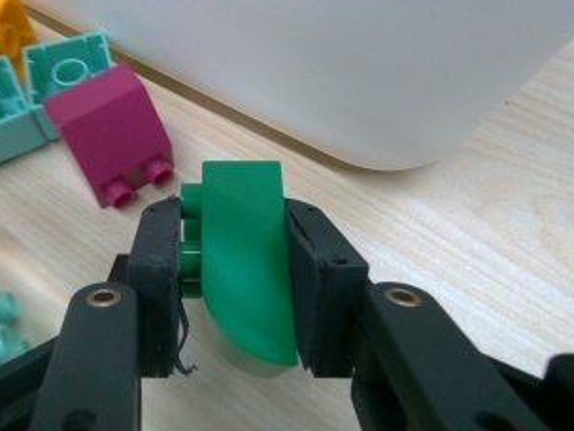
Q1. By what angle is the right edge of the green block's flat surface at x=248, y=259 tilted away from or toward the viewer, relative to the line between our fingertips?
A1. 5° toward.

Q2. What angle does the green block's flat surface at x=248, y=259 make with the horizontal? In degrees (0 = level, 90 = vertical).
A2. 4°.

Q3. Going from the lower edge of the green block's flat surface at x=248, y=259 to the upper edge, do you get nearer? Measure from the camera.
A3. Nope.

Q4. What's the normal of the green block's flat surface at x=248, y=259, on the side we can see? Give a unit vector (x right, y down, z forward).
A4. [0.12, -0.48, -0.87]

